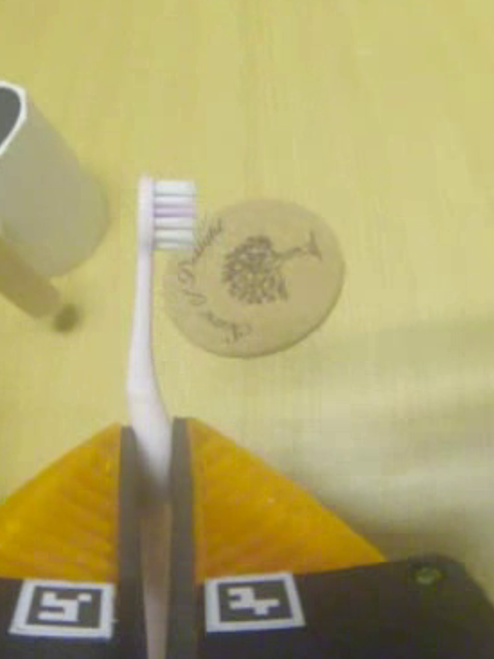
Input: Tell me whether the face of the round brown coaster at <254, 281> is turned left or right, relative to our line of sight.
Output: Left.
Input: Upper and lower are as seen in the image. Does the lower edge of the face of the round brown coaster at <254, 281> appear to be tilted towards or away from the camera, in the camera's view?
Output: Towards the camera.
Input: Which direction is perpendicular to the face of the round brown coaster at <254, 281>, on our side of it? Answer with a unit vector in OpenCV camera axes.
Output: (-0.18, -0.35, -0.92)
